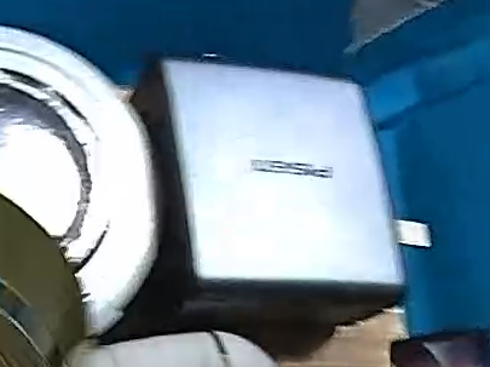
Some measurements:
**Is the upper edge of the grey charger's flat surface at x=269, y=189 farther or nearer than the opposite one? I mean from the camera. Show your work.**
Normal (right, down, forward): (0.41, -0.39, -0.82)
Result: Farther.

